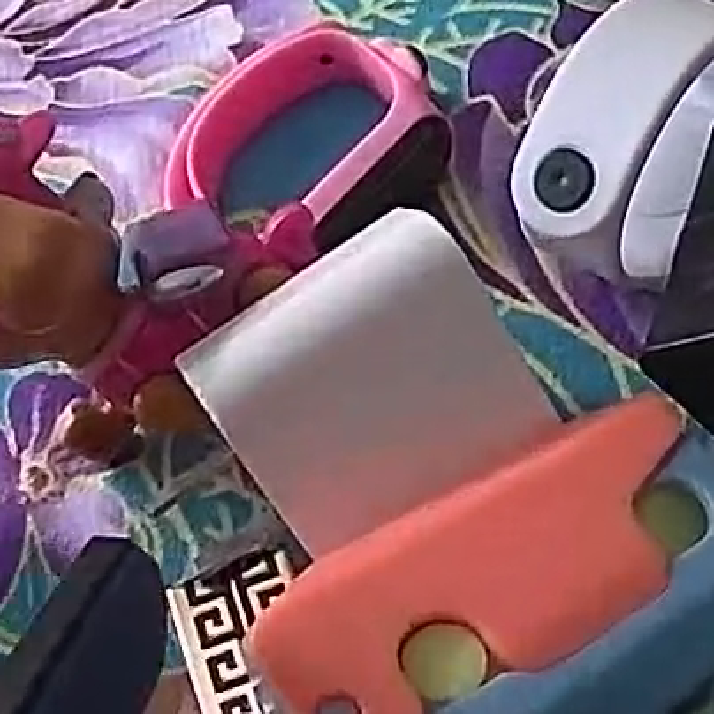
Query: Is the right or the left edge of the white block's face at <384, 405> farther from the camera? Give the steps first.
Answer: Normal (right, down, forward): (0.14, 0.08, -0.99)
Result: Right.
